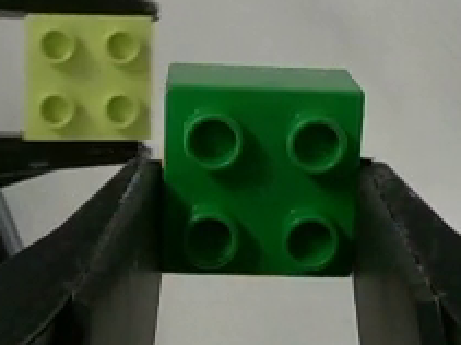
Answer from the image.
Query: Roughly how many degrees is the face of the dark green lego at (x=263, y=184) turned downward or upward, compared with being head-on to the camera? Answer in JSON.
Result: {"direction": "down", "degrees": 16}
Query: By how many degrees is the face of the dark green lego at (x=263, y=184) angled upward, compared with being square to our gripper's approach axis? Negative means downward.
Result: 41
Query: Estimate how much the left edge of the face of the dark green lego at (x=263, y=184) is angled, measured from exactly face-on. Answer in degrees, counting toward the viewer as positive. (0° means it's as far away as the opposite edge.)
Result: 0
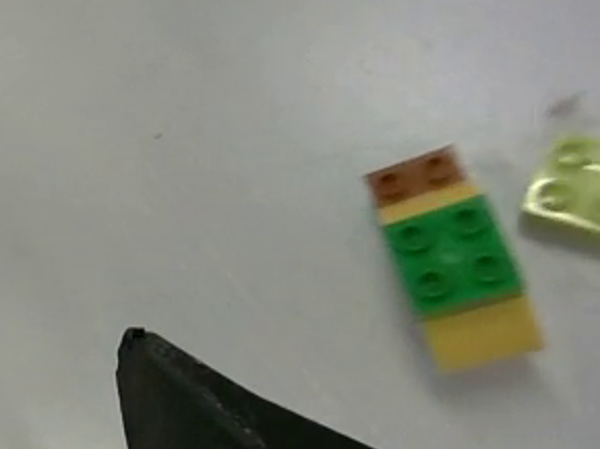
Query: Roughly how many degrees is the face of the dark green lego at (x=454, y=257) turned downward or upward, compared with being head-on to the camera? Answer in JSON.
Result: {"direction": "up", "degrees": 10}
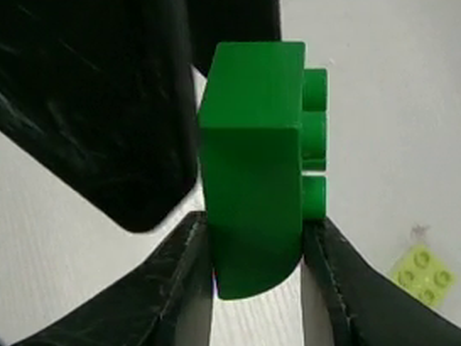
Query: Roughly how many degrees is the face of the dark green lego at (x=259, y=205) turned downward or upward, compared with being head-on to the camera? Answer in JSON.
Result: {"direction": "down", "degrees": 42}
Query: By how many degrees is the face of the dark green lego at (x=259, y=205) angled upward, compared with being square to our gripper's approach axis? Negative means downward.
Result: 13
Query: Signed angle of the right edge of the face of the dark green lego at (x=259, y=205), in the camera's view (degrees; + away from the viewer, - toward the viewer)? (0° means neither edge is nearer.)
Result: -3
